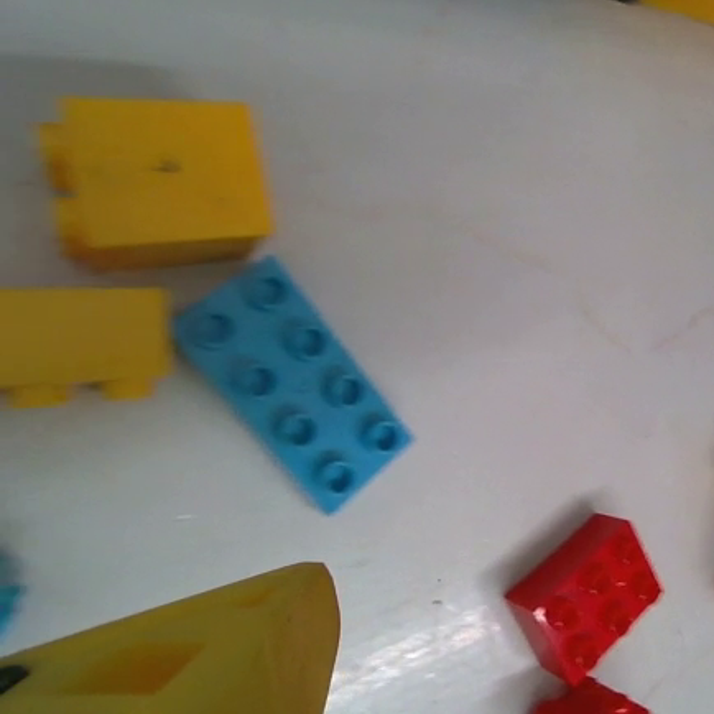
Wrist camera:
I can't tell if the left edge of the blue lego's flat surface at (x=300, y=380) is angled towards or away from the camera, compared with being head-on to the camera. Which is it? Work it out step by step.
Normal (right, down, forward): x=0.32, y=-0.05, z=-0.95
Result: Towards
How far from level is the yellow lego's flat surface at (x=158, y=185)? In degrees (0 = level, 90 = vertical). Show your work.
Normal (right, down, forward): x=0.32, y=-0.05, z=-0.95
Up: x=0.32, y=-0.06, z=-0.95
Result: 1 deg
